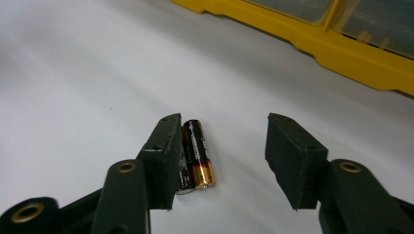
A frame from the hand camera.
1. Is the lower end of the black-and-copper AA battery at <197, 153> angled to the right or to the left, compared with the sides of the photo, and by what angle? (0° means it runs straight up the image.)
right by 16 degrees
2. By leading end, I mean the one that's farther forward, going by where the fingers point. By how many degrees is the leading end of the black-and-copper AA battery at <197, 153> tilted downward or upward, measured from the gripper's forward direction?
up by 42 degrees
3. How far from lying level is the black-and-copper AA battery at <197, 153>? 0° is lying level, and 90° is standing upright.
3 degrees
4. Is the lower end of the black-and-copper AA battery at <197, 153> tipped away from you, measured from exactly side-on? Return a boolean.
false
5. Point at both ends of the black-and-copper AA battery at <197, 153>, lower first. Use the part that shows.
<207, 187> and <188, 120>
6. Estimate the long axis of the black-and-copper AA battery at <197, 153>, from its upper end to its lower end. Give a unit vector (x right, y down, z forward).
x=0.27, y=0.84, z=-0.47
